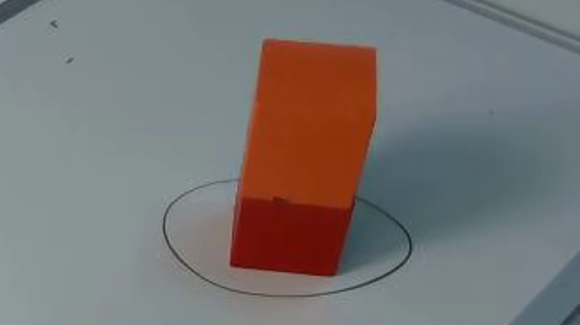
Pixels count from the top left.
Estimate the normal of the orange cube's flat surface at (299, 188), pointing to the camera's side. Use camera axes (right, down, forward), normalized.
(-0.06, 0.64, -0.77)
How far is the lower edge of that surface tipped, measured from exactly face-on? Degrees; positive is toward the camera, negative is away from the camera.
-41
